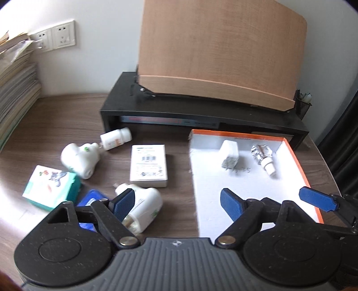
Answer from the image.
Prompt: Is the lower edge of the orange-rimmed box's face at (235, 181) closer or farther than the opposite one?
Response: Closer.

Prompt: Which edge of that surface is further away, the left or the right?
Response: Right.

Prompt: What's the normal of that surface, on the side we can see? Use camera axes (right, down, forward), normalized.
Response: [0.12, -0.68, -0.73]

